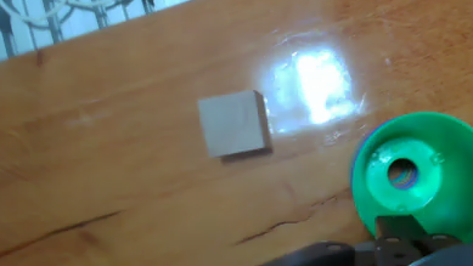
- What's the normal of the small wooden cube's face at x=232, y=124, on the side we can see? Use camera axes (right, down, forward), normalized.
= (-0.18, -0.01, -0.98)
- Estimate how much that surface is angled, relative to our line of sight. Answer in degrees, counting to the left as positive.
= 11
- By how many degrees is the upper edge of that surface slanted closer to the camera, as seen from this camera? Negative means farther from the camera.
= -2
